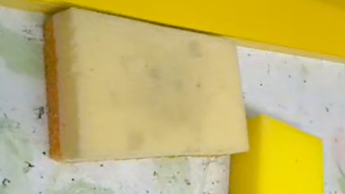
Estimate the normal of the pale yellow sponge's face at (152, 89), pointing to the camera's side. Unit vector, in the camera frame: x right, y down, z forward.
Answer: (0.68, -0.23, -0.70)
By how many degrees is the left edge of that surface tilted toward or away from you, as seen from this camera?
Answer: 43° toward me
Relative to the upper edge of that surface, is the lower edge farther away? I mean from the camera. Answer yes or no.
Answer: no
